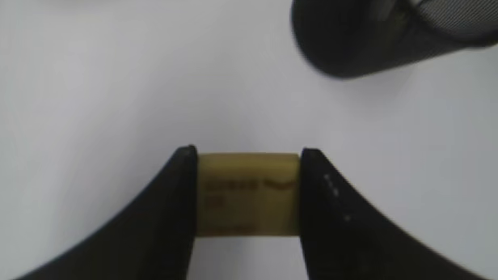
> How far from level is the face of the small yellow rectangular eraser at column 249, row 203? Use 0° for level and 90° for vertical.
21 deg
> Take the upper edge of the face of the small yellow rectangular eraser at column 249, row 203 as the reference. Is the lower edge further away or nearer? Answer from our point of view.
Further away
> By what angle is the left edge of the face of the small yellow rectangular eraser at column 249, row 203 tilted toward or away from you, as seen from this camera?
2 deg toward
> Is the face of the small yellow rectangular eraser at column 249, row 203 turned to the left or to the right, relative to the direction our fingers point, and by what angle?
1 deg right
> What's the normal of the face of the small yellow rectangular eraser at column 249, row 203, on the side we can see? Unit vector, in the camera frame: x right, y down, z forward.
x=0.04, y=0.27, z=-0.96
